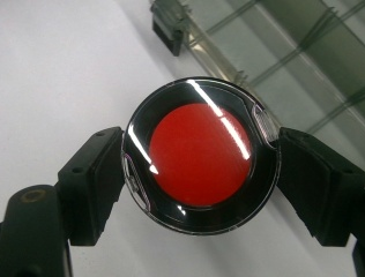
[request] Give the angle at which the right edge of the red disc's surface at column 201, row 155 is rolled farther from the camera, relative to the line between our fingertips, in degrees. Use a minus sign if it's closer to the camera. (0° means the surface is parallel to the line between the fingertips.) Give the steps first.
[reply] Normal (right, down, forward): (-0.01, -0.01, -1.00)
Line between the fingertips: (1.00, 0.01, 0.02)
Result: -1
